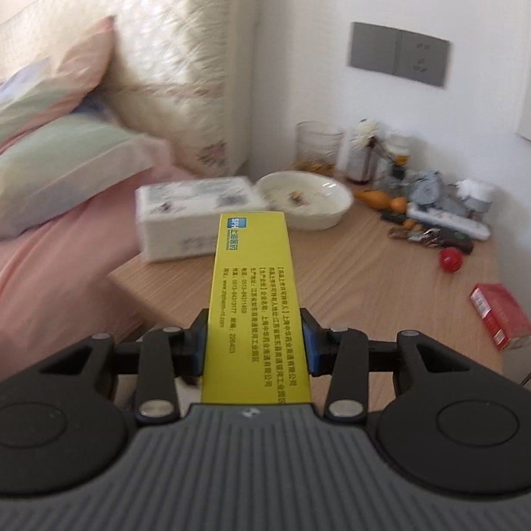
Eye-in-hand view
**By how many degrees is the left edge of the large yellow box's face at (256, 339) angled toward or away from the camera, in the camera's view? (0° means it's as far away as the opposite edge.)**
away by 5 degrees

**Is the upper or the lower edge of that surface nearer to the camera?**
lower

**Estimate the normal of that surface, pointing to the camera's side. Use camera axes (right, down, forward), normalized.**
x=-0.06, y=-0.75, z=-0.66

